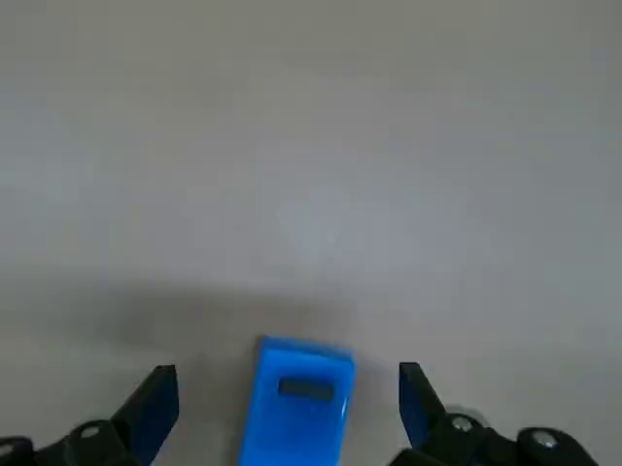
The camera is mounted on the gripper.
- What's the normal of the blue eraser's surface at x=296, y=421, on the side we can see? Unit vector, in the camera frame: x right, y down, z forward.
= (0.01, 0.02, -1.00)
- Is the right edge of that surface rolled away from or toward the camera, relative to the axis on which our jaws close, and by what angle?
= 1 degree away.
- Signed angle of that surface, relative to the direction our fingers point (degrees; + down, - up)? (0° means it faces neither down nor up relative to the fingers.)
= -5
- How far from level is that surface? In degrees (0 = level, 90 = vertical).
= 6 degrees.
